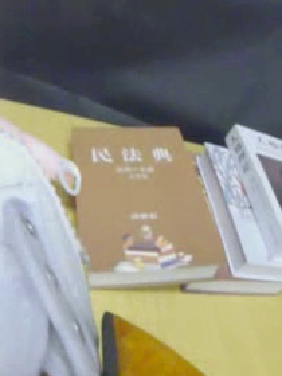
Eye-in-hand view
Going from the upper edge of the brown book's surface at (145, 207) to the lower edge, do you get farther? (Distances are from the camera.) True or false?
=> False.
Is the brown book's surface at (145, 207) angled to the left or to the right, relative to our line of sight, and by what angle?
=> 12° right.
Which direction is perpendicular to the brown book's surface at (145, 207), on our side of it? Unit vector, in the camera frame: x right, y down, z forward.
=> (0.15, -0.71, -0.69)
